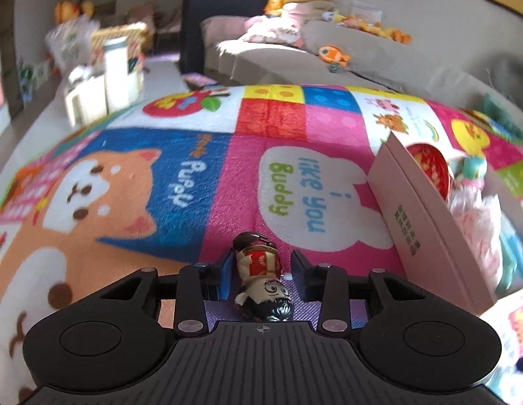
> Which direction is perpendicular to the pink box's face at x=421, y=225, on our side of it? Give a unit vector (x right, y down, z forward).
(-0.99, -0.12, -0.10)
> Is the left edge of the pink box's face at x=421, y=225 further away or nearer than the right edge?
further away
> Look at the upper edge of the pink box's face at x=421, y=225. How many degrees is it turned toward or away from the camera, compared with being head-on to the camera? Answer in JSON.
{"direction": "away", "degrees": 6}
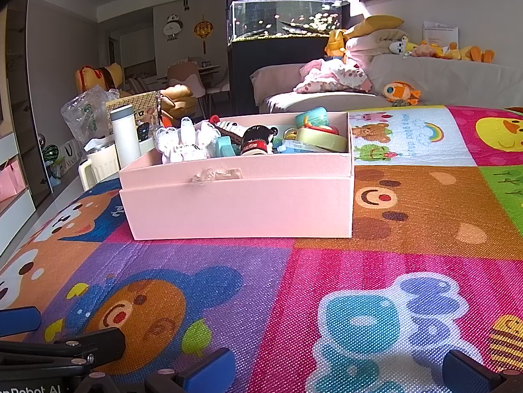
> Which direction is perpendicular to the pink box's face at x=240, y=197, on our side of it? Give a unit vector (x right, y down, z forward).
(-0.23, 0.40, -0.89)
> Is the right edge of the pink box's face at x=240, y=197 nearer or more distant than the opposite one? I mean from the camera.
nearer
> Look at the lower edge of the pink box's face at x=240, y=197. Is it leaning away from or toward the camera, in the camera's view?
away
